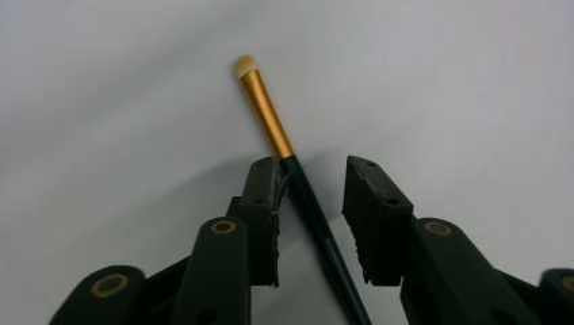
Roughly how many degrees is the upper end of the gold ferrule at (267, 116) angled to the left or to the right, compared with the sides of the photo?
24° left

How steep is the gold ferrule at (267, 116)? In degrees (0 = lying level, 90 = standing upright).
2°

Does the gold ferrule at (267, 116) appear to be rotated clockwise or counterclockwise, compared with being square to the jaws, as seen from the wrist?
CCW

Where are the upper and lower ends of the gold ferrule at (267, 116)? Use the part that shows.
(247, 72) and (285, 158)

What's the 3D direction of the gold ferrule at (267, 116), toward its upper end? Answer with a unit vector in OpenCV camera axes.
x=-0.40, y=-0.91, z=0.00

